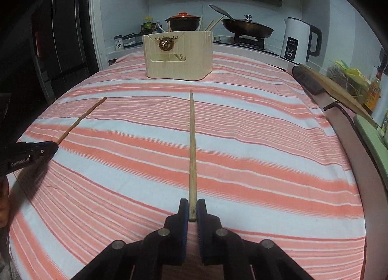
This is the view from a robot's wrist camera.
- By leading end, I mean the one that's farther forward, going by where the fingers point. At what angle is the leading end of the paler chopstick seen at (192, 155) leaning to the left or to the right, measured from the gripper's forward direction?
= 0 degrees
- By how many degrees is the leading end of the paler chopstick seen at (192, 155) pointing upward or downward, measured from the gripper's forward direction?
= 37 degrees upward
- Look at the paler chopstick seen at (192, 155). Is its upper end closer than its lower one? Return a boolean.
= false
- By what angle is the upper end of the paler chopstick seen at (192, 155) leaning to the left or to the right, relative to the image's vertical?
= 0 degrees
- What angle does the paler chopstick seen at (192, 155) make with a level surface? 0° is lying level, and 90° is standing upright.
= 0 degrees
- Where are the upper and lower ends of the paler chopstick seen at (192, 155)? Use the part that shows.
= (191, 90) and (193, 221)
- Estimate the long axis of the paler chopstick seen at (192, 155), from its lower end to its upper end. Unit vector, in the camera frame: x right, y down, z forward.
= [-0.01, -0.68, 0.74]
